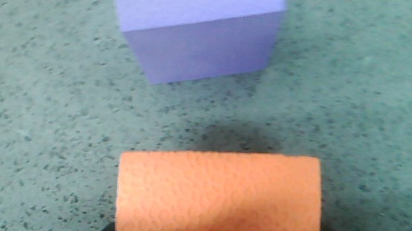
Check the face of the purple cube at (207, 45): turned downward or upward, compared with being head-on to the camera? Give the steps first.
Normal (right, down, forward): [0.13, 0.96, -0.24]
Result: down

